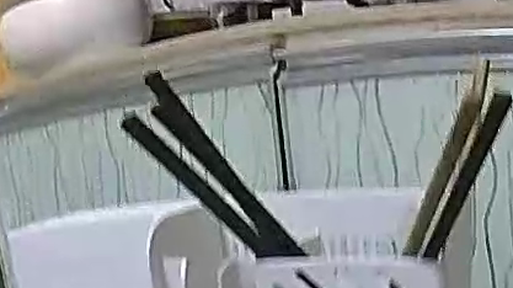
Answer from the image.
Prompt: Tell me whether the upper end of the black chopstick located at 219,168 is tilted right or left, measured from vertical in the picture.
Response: Left

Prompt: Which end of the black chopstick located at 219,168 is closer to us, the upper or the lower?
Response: Upper

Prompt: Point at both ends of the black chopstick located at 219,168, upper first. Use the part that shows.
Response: 141,78 and 295,262

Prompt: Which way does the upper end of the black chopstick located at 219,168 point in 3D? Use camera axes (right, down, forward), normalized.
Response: (-0.59, -0.78, -0.21)

